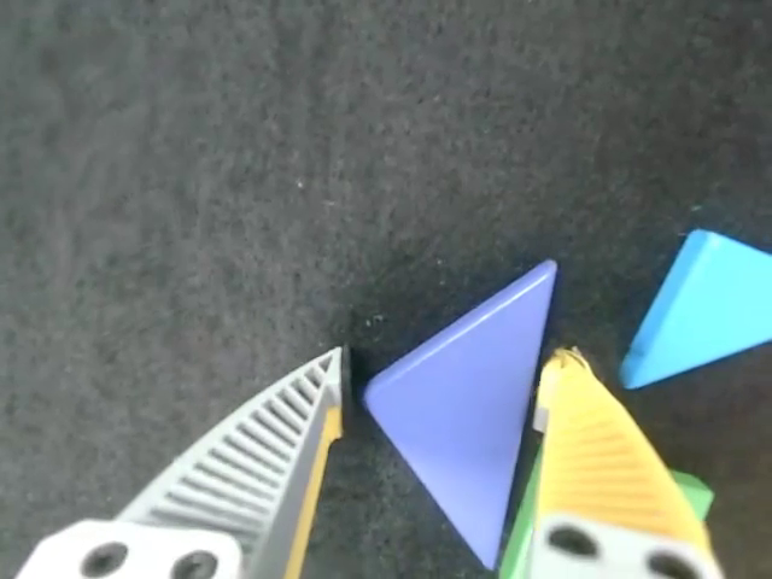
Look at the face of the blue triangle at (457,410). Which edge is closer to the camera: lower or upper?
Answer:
the upper edge
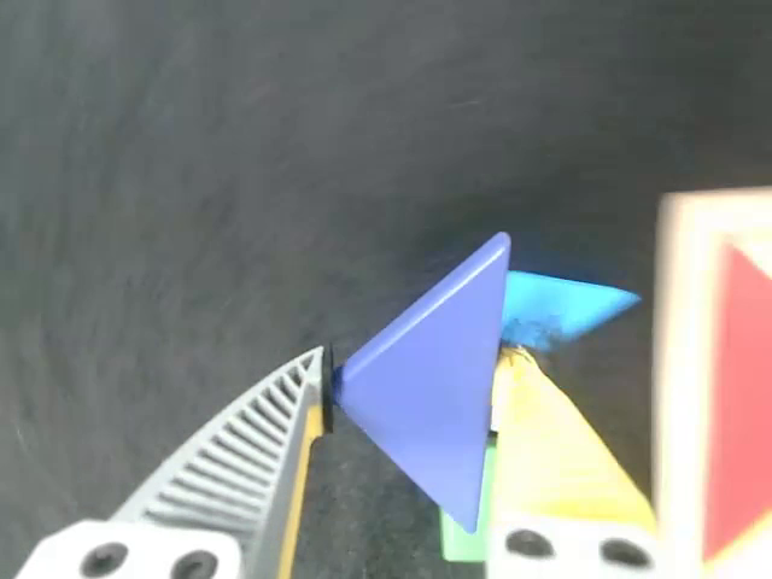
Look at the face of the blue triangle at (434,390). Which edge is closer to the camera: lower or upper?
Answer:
the upper edge
